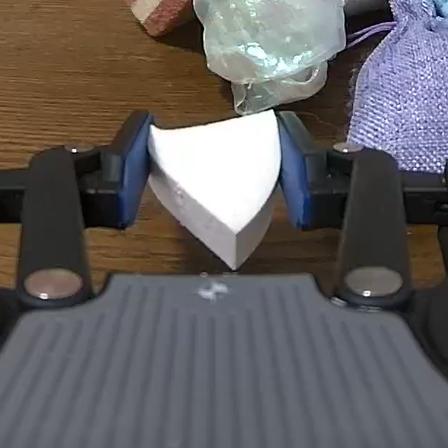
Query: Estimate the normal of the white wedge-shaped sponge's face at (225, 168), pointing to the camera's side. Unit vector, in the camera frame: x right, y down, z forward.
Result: [0.02, -0.50, -0.87]
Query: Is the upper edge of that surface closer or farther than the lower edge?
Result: farther
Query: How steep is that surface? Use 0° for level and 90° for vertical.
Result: 9°
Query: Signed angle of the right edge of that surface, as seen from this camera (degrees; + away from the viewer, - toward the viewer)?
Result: 2
